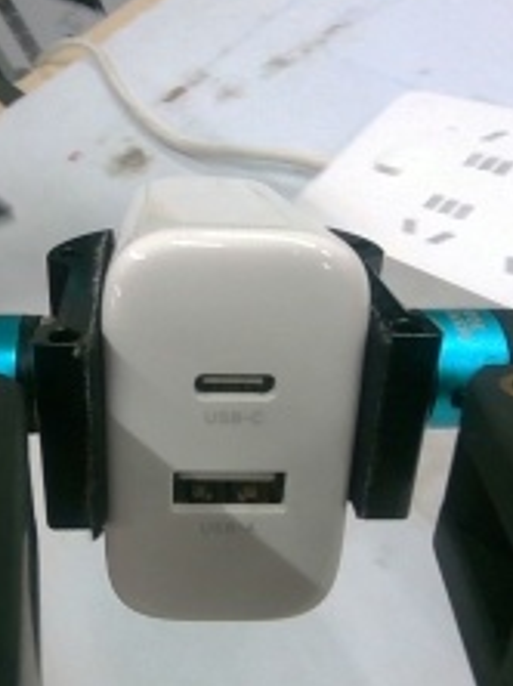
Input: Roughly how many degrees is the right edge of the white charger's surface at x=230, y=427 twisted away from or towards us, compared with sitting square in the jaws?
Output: 2° towards
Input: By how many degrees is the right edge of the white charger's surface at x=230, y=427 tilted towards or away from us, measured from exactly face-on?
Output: 5° away
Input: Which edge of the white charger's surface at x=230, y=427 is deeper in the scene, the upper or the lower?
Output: lower
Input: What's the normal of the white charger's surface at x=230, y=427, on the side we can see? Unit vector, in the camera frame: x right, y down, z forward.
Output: (0.12, 0.31, -0.95)
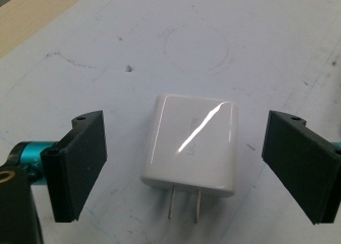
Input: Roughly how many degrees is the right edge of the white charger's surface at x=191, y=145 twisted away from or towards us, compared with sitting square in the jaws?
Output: 2° towards
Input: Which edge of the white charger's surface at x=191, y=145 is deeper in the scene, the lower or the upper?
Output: upper
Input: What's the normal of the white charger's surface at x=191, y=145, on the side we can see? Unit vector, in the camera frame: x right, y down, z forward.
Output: (-0.01, -0.42, -0.91)
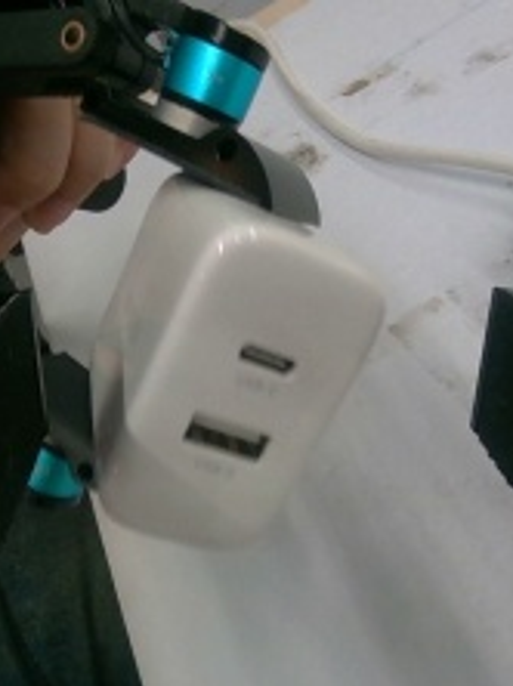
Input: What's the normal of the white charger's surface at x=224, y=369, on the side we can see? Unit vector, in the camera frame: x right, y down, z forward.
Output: (0.08, 0.39, -0.92)
